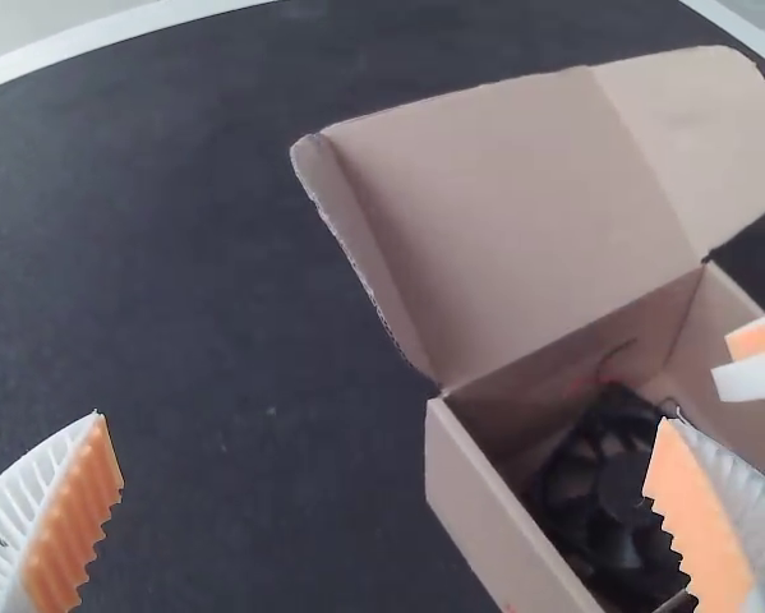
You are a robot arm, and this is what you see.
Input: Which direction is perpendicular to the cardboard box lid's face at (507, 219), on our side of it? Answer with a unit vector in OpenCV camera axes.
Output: (0.24, -0.31, -0.92)
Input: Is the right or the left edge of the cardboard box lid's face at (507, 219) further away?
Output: right
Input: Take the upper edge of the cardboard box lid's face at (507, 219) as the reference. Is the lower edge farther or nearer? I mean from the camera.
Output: nearer
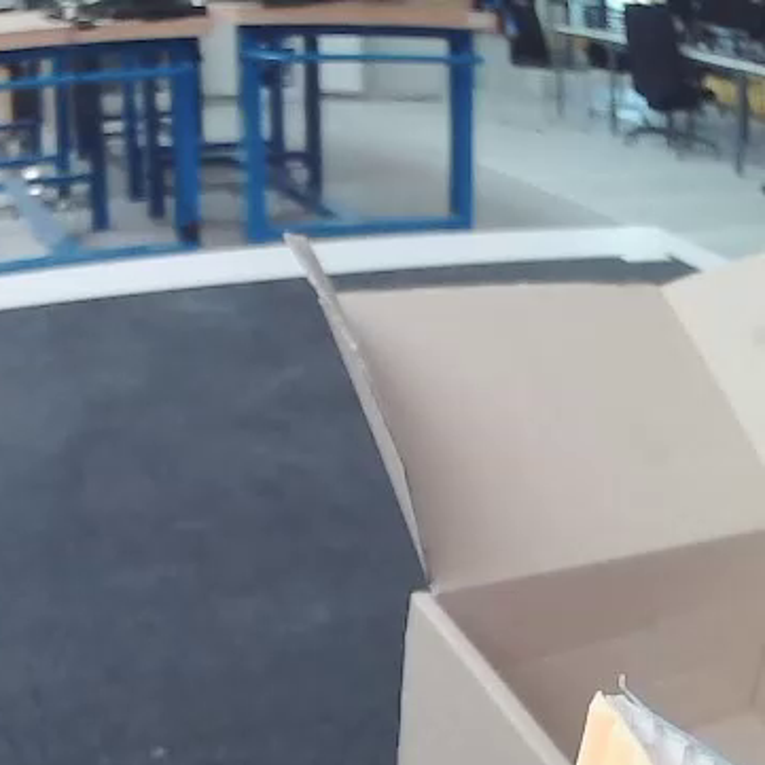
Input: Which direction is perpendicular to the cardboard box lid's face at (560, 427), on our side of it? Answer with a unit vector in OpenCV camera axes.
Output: (0.24, -0.64, -0.73)
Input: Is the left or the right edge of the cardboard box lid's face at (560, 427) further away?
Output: right
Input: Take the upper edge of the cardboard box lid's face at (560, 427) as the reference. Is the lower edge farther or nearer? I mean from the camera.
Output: nearer
